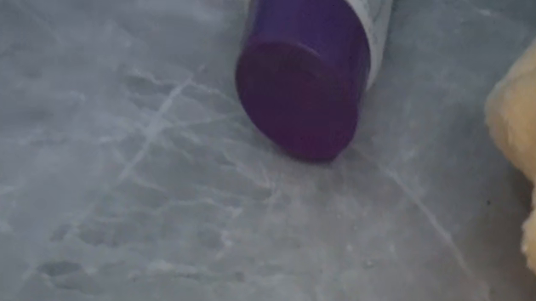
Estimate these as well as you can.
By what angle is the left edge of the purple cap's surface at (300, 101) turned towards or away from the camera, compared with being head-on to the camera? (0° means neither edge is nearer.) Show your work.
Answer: Normal (right, down, forward): [-0.17, 0.60, -0.78]
Result: 10 degrees away from the camera.
